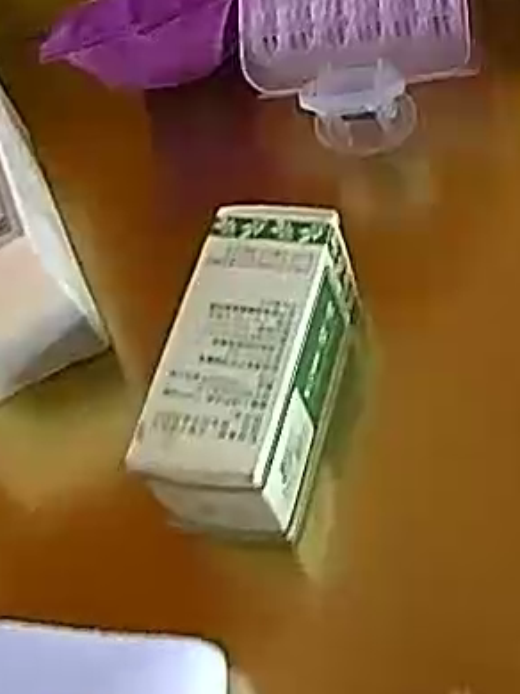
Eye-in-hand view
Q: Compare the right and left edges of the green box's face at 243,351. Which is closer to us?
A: the right edge
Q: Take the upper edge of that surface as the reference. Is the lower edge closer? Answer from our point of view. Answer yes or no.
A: yes
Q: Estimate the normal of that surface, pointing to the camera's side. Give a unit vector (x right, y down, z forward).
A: x=-0.22, y=-0.54, z=-0.81
